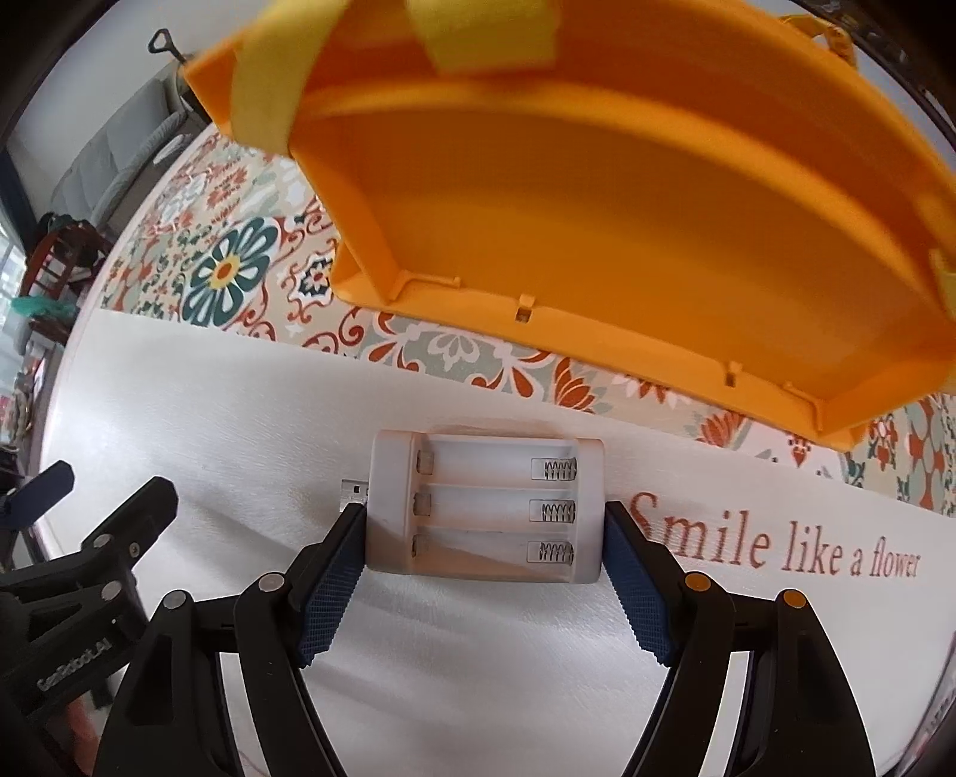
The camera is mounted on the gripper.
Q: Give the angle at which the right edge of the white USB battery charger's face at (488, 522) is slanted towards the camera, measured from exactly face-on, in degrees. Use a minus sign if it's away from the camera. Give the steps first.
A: Normal (right, down, forward): x=-0.08, y=-0.36, z=-0.93
Result: 3
